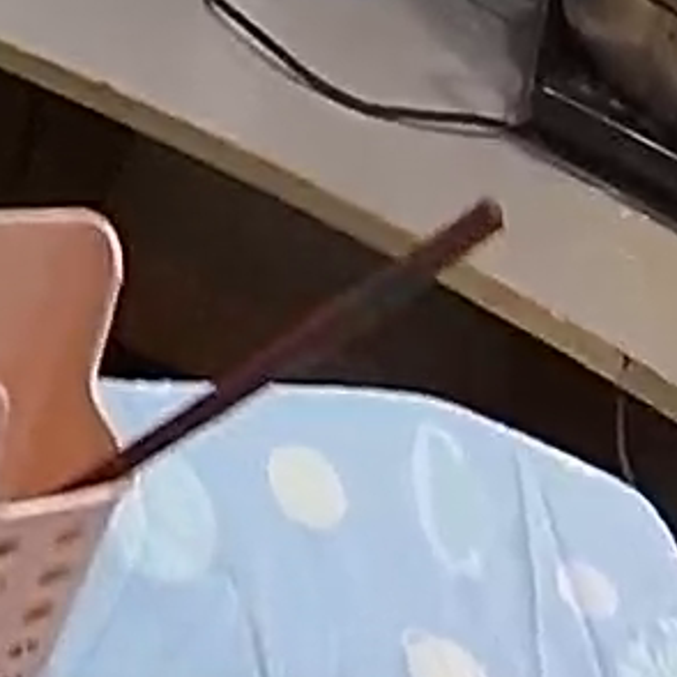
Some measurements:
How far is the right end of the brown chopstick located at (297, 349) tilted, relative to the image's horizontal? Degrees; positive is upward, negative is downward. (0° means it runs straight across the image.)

34

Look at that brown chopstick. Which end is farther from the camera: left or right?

Left

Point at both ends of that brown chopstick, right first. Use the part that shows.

(499, 209) and (88, 484)

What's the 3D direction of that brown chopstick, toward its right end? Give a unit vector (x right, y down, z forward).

[0.82, -0.51, -0.26]

